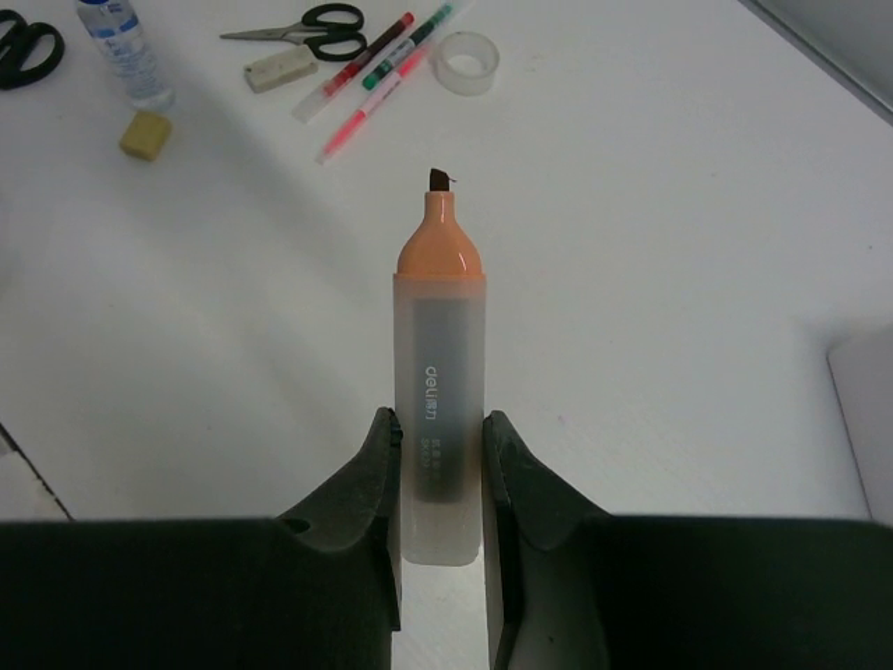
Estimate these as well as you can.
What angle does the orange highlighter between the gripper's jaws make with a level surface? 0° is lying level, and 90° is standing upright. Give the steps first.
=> Ends: upper <439, 169>; lower <446, 566>
Axis, lower to upper (right, down, forward): (-0.01, -0.98, -0.20)
Up: (0.11, -0.33, -0.94)
Result: 30 degrees
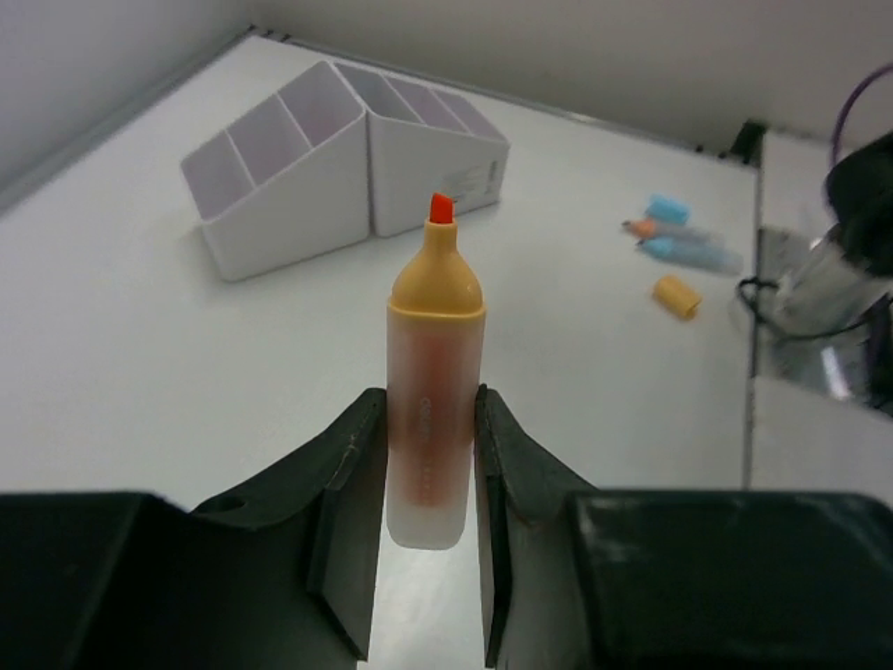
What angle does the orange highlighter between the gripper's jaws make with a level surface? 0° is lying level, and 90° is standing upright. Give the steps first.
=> Ends: lower <428, 549>; upper <439, 194>
Axis, upper to lower (right, down, forward): (-0.04, 0.91, 0.42)
Up: (0.06, -0.61, -0.79)
Result: 63 degrees
